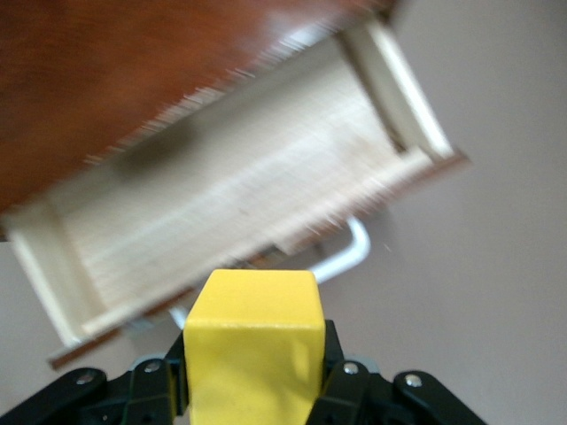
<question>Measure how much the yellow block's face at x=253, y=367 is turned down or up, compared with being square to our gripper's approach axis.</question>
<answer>down by 6°</answer>
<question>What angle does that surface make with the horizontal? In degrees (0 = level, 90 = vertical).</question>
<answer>14°</answer>
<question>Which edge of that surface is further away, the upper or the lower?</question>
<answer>the lower edge</answer>
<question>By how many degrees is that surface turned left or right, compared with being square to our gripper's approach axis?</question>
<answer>left by 2°</answer>
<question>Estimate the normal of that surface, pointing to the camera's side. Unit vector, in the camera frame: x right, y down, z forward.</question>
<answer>[-0.02, 0.22, -0.98]</answer>
